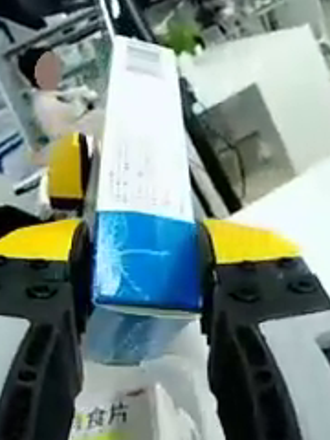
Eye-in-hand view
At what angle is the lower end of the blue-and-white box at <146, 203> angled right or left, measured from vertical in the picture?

0°.

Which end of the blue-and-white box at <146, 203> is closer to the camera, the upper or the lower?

Lower.

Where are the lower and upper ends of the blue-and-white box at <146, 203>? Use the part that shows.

<147, 364> and <145, 39>

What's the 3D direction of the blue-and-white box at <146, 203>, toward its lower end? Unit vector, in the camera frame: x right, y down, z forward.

(0.04, 0.80, -0.60)

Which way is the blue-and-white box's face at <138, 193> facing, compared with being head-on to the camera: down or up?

Up.

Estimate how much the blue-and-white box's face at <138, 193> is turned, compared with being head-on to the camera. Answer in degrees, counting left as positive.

-11

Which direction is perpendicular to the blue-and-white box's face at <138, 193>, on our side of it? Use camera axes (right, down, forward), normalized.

(0.19, -0.62, -0.76)

